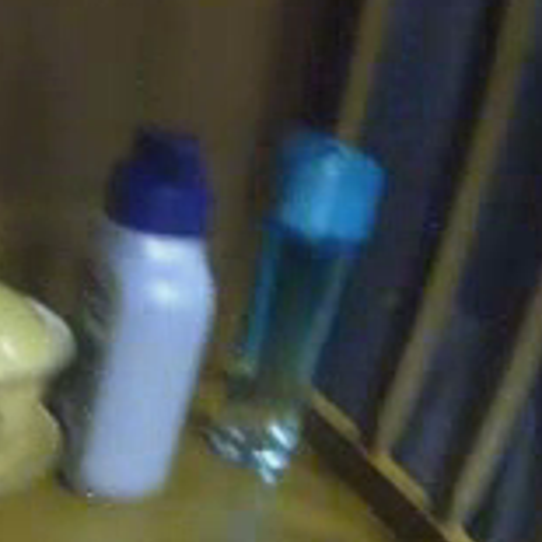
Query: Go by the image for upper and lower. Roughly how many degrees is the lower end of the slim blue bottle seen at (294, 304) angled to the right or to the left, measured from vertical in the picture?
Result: 17° to the left
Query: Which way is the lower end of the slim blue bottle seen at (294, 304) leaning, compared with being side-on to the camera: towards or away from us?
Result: away from us
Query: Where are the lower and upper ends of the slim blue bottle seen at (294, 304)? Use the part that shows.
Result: (239, 468) and (341, 139)
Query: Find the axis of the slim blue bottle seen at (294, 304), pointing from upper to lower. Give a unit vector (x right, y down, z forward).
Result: (-0.26, 0.91, 0.33)
